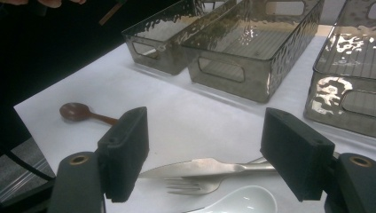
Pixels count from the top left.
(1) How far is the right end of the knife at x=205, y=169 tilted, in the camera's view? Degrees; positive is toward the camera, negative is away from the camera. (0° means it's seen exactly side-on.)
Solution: 4
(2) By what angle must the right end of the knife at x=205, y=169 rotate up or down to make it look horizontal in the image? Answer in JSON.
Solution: {"turn": "down", "degrees": 3}
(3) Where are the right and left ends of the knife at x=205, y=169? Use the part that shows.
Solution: x=274, y=165 and x=138, y=172
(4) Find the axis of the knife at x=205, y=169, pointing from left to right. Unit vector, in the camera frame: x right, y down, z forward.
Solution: [0.99, -0.09, -0.12]
